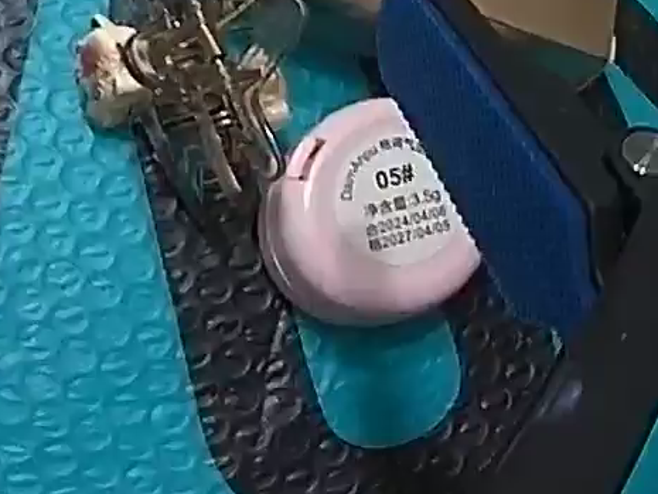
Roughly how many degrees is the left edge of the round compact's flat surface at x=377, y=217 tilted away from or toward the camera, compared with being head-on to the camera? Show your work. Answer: Normal (right, down, forward): x=0.32, y=-0.18, z=-0.93
Result: 22 degrees toward
